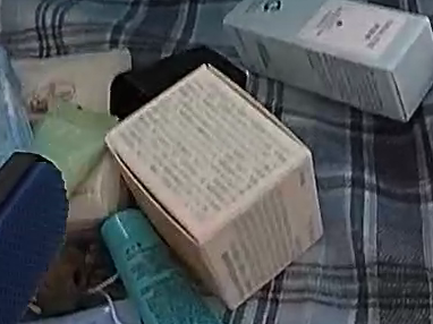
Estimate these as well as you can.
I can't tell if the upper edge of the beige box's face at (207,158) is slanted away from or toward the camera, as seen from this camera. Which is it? Away
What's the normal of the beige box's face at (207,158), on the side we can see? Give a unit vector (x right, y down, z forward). (-0.20, -0.55, -0.81)
